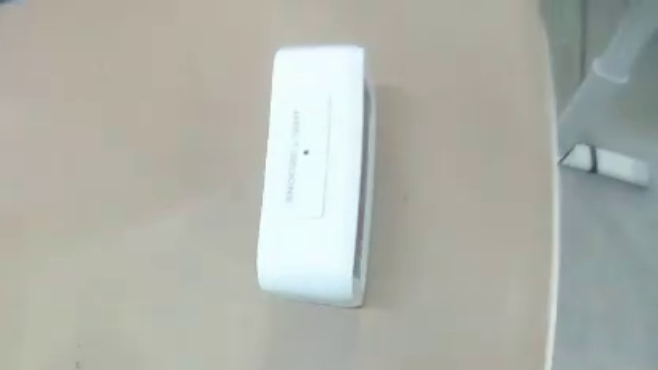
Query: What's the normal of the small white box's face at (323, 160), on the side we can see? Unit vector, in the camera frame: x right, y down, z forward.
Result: (-0.14, -0.28, -0.95)
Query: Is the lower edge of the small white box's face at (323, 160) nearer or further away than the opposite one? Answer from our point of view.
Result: nearer
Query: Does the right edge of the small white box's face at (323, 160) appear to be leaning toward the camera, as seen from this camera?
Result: yes
